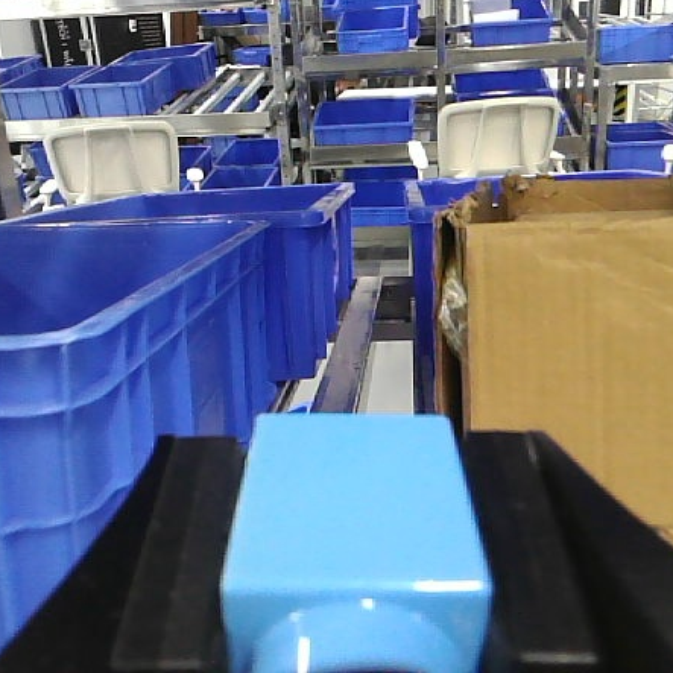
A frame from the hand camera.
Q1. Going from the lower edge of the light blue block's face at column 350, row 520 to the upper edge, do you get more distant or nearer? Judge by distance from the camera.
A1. More distant.

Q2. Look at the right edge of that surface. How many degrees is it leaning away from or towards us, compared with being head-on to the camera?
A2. 2° away from us.

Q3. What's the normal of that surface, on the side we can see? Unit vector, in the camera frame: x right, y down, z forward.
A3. x=0.01, y=-0.90, z=-0.44

